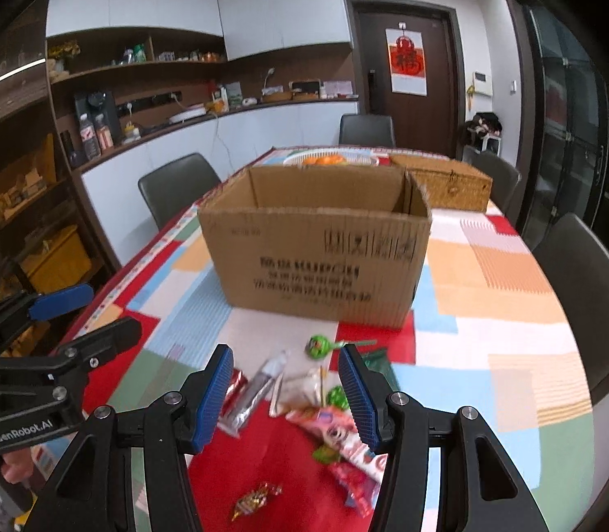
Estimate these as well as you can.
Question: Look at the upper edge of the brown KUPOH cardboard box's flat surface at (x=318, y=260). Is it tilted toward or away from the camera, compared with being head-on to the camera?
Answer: Toward

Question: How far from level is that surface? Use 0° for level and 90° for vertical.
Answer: 88°

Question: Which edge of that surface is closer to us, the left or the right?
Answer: Right

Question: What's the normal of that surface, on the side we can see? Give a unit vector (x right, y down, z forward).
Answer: [-0.24, 0.64, -0.73]

